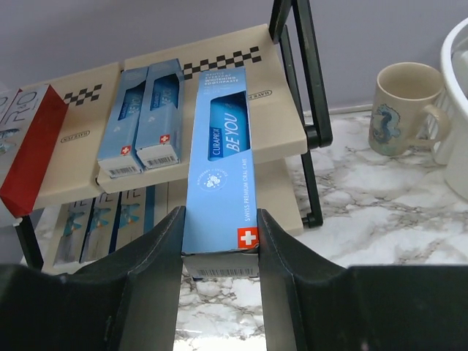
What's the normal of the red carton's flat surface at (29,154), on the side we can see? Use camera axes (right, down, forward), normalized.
[0.97, -0.24, -0.05]
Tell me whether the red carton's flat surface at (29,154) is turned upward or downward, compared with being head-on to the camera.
Upward.
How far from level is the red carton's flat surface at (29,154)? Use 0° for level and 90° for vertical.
89 degrees.
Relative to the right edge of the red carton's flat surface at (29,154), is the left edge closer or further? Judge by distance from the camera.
Closer.
